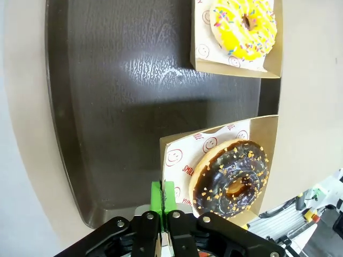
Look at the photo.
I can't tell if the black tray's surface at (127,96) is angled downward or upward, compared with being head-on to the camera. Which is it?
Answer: downward
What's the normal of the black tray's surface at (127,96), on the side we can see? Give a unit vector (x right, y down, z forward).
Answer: [0.30, 0.31, -0.90]
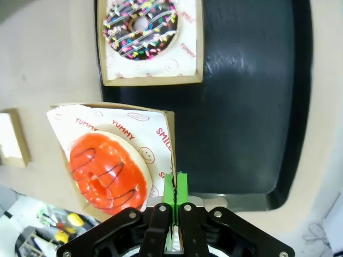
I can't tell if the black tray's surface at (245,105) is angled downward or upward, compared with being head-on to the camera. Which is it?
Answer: downward
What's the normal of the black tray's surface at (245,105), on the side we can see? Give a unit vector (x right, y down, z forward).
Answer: [-0.19, 0.36, -0.91]
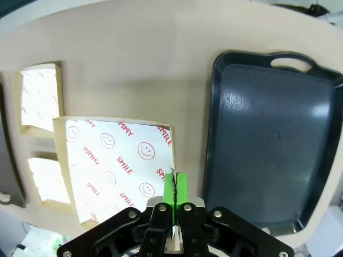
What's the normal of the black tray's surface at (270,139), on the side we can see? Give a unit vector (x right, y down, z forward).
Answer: [-0.07, 0.29, -0.95]
